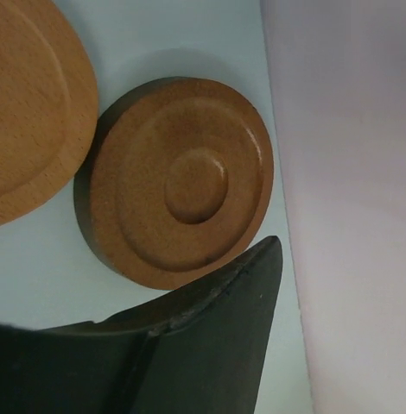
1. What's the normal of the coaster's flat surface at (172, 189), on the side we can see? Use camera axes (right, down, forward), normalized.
x=0.63, y=0.21, z=-0.75
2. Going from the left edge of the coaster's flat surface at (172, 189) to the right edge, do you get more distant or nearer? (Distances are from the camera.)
more distant
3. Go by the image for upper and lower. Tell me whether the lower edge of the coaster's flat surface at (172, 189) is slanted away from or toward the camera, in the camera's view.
away
